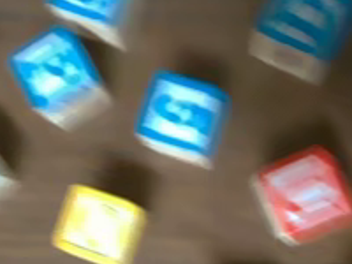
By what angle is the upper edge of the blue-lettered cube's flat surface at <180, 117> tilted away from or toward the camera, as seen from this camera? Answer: 15° away
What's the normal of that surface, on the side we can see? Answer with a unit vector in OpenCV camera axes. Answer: [-0.09, -0.23, -0.97]
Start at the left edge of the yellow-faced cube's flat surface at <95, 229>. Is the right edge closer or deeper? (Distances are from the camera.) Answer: closer
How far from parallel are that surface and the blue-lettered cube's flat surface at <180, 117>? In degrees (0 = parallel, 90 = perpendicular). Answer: 1°
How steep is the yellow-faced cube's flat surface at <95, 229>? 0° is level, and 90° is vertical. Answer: 0°
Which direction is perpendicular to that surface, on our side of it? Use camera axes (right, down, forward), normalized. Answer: [-0.08, -0.22, -0.97]
